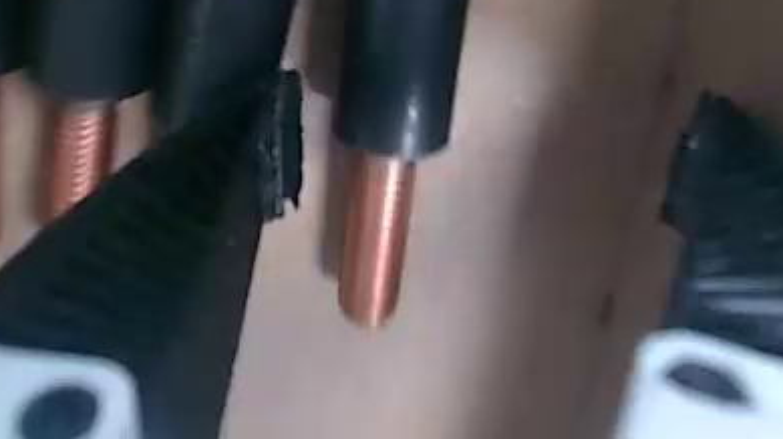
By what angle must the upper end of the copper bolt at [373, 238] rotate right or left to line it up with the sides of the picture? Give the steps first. Ends: upper [385, 155]; lower [360, 326]
Result: Turn it 8 degrees left.
